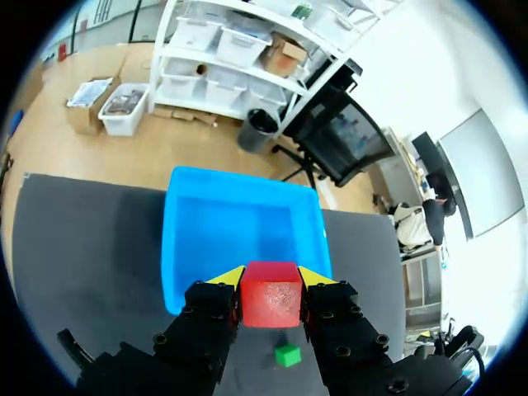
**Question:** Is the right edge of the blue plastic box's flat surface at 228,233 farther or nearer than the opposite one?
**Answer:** farther

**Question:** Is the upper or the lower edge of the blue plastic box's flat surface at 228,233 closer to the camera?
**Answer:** the lower edge

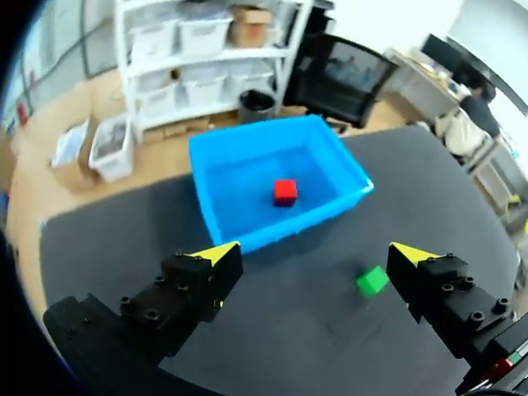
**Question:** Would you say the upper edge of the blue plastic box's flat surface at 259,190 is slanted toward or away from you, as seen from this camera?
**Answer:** away from me

